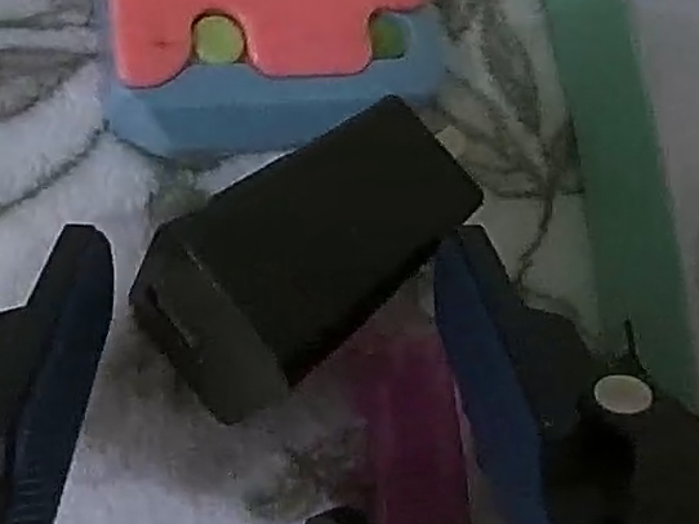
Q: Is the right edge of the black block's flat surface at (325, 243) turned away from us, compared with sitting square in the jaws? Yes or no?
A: yes
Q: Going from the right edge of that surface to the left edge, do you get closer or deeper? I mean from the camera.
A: closer
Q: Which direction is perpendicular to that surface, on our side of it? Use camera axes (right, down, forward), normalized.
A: (0.42, -0.31, -0.85)
